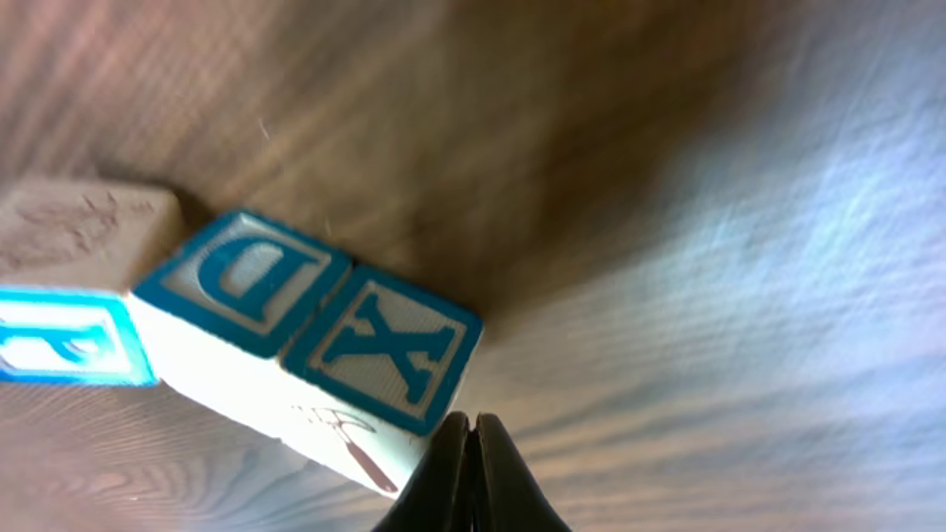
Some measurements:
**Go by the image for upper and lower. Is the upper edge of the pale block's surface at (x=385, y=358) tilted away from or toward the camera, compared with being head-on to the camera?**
away

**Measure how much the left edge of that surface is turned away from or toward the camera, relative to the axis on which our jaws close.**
14° toward

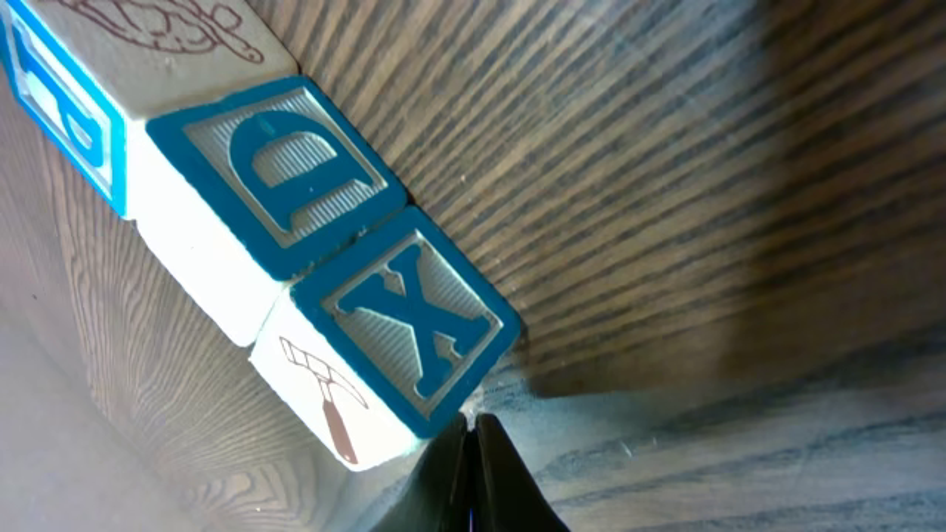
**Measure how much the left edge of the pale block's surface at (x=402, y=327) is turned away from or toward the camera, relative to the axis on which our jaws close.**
29° toward

